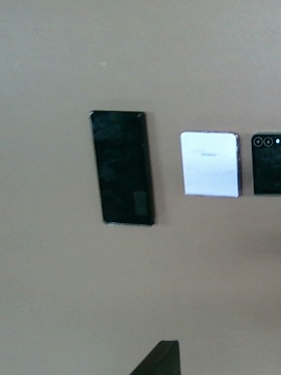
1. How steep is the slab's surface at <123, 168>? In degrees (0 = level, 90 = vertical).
1 deg.
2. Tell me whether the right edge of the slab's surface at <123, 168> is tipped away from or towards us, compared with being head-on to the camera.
Towards us.
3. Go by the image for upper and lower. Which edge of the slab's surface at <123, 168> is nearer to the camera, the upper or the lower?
The upper edge.
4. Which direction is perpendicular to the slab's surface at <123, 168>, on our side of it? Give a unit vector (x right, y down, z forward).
x=-0.46, y=0.26, z=-0.85
